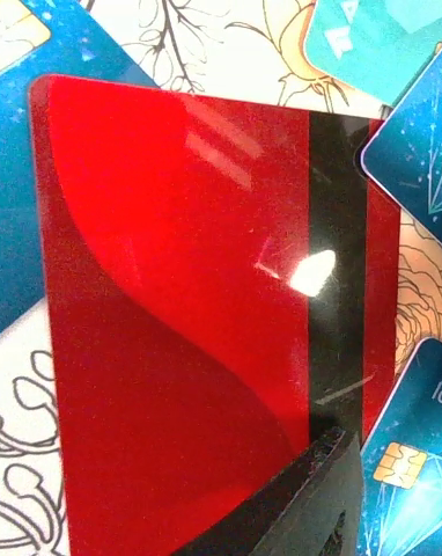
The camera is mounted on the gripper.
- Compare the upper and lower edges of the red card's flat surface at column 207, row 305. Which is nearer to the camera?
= the upper edge
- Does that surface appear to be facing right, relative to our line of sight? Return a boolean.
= true
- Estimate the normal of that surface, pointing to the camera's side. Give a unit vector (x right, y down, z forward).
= x=0.18, y=0.17, z=-0.97
